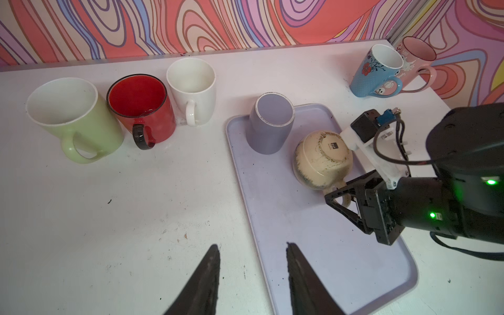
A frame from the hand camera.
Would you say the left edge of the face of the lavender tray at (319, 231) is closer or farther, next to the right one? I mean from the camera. closer
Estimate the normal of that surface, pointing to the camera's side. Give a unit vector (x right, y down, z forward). (0.14, -0.44, -0.89)
